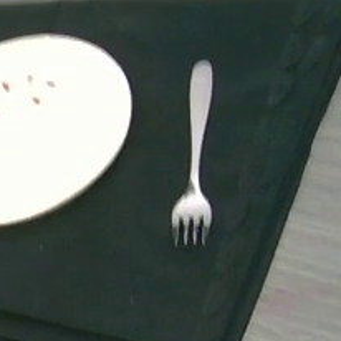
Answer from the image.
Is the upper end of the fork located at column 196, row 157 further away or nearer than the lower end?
further away
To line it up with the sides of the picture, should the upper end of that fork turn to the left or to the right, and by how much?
turn it 4 degrees left
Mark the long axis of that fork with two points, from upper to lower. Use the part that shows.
column 202, row 62 and column 190, row 245
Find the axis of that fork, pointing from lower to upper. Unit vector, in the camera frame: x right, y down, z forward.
x=0.01, y=-0.78, z=0.63
